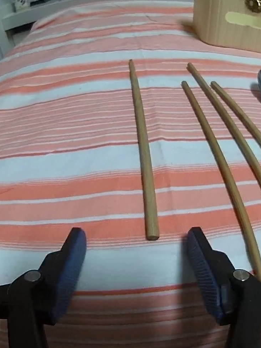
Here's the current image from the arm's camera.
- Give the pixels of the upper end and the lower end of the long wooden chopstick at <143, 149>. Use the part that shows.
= <131, 59> and <154, 240>
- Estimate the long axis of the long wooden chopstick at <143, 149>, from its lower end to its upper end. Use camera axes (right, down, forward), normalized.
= [-0.05, -0.80, 0.60]
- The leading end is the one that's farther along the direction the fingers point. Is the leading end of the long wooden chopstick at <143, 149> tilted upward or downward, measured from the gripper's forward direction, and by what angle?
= 38 degrees up
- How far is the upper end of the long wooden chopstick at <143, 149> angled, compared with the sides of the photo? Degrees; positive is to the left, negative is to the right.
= 7
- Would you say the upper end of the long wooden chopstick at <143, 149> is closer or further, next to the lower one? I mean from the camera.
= Further
